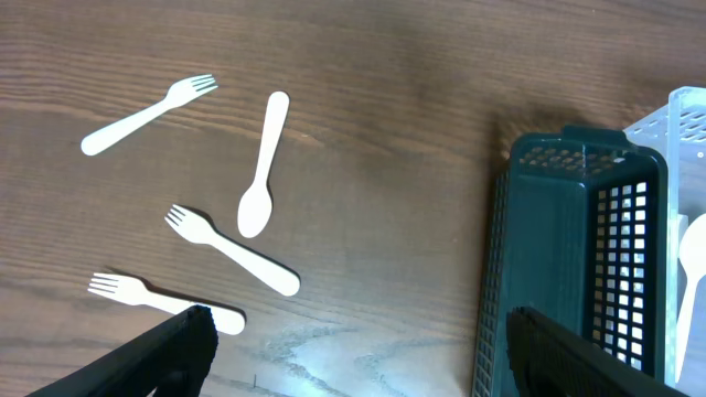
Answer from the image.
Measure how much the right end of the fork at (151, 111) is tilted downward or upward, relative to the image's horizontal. 30° upward.
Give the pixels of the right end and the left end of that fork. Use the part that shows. (212, 76) and (83, 151)
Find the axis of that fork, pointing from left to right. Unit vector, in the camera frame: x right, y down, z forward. [0.85, -0.52, 0.06]
